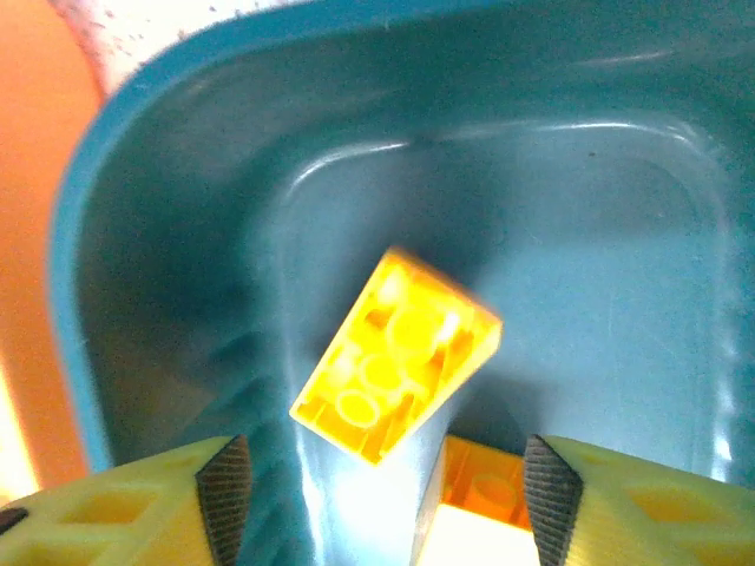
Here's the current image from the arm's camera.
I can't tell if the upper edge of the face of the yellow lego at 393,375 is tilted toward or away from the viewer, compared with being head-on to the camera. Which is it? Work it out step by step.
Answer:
Normal (right, down, forward): (-0.24, 0.25, -0.94)
Result: toward
